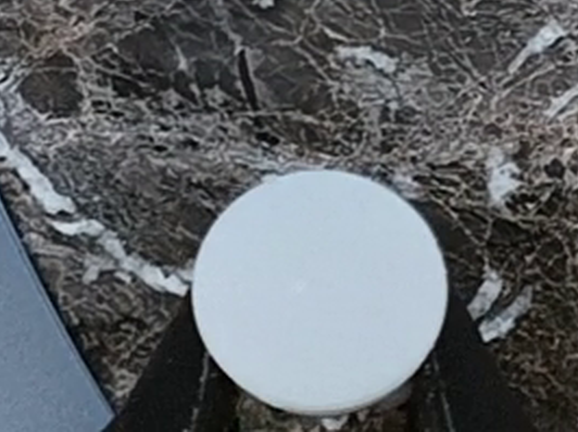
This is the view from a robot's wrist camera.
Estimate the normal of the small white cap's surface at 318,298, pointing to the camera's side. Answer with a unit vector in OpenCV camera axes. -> (-0.03, -0.15, -0.99)
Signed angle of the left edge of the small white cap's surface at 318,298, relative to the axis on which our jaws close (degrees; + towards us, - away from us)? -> 1
